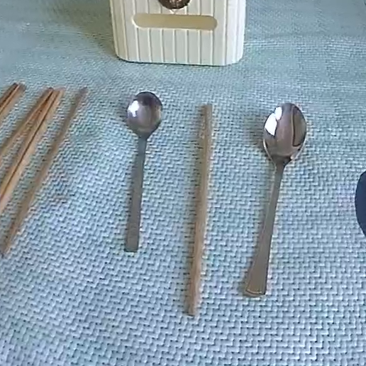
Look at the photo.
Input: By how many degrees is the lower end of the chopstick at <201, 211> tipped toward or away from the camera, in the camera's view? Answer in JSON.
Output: {"direction": "toward", "degrees": 42}
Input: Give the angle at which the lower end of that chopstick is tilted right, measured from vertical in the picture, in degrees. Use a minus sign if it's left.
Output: -5
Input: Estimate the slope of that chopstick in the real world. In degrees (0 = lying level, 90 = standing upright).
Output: 1 deg
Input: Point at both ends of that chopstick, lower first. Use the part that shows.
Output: <191, 316> and <209, 104>
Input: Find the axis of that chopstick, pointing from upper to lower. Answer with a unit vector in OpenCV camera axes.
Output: (-0.09, 0.73, -0.68)
